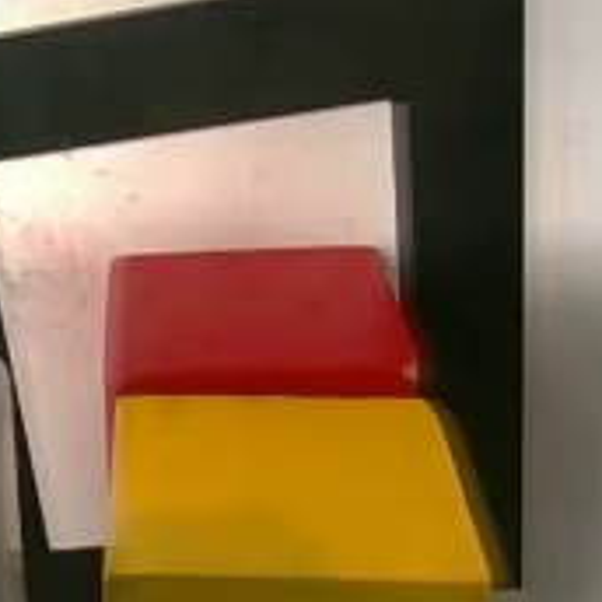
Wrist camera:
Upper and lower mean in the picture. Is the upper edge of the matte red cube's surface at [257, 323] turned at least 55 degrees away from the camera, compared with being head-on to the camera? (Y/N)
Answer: Y
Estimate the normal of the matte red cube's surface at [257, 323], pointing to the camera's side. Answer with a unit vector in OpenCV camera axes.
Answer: [0.03, -0.91, -0.42]
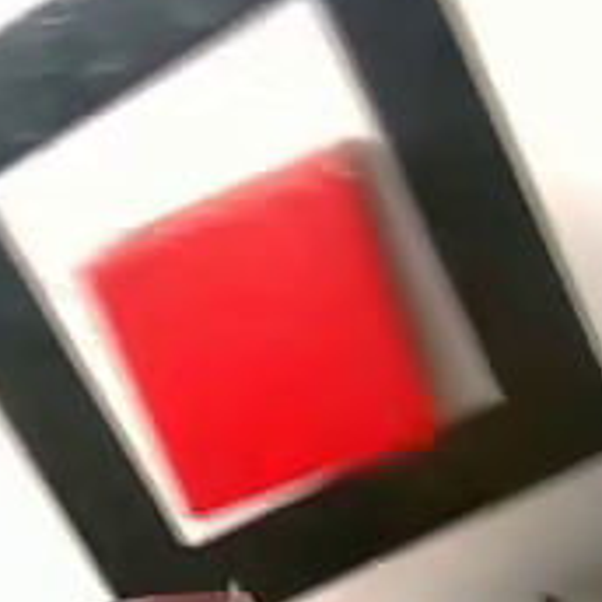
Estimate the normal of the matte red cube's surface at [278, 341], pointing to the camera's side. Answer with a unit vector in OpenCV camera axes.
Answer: [-0.06, 0.21, -0.98]
